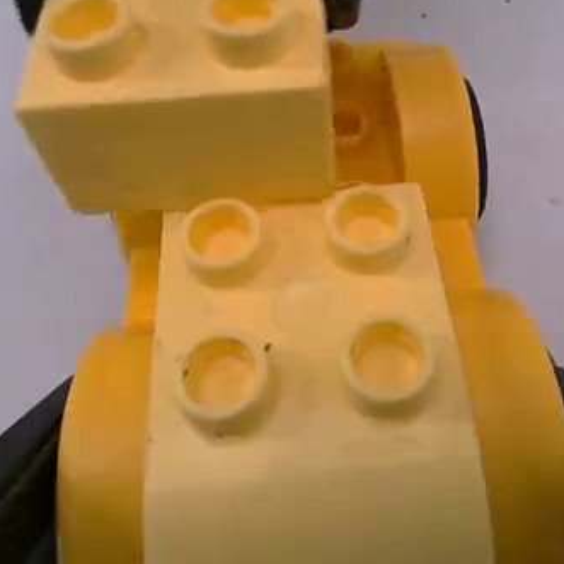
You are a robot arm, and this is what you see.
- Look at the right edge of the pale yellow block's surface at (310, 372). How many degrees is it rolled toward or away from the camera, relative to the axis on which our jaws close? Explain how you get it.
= Normal (right, down, forward): (-0.07, -0.45, -0.89)
Line between the fingertips: (1.00, 0.00, -0.07)
Result: 0 degrees.
